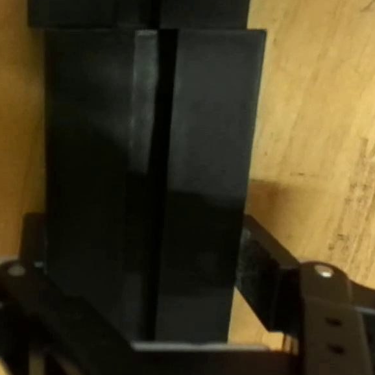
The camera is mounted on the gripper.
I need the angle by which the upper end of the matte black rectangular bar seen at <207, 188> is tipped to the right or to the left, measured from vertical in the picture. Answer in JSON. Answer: {"direction": "right", "degrees": 7}
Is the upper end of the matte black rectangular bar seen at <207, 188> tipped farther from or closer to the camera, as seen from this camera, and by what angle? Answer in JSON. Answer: {"direction": "closer", "degrees": 18}
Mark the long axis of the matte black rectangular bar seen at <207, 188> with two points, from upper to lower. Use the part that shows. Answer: <227, 30> and <187, 346>
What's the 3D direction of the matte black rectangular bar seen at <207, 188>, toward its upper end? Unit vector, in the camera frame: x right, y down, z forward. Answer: x=0.11, y=-0.95, z=-0.29
